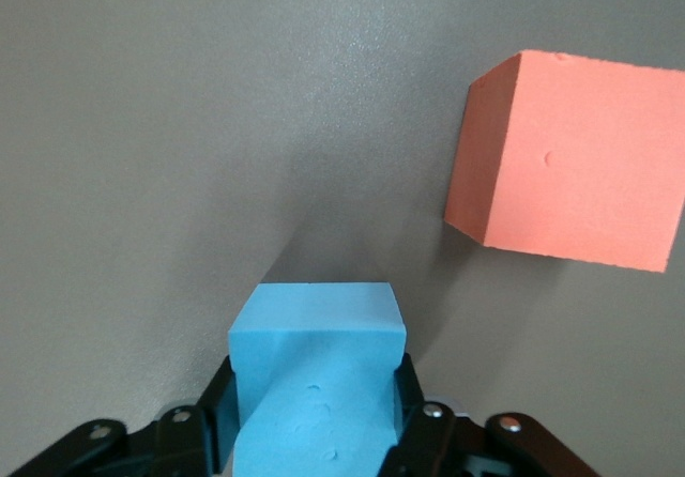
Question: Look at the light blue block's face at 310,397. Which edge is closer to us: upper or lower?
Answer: the upper edge

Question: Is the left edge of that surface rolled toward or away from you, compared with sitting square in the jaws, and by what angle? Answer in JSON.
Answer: {"direction": "none", "degrees": 0}

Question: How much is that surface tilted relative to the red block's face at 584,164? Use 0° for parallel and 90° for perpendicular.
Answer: 3 degrees

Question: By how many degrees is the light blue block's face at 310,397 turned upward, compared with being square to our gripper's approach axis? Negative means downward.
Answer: 0

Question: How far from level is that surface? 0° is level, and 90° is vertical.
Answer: 2 degrees

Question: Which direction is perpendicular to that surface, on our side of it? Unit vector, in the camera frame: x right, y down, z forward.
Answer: [0.01, 0.16, -0.99]

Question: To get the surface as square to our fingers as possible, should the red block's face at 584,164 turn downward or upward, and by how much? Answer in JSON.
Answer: {"turn": "up", "degrees": 1}

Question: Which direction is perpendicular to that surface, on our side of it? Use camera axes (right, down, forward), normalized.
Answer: [-0.04, 0.17, -0.98]

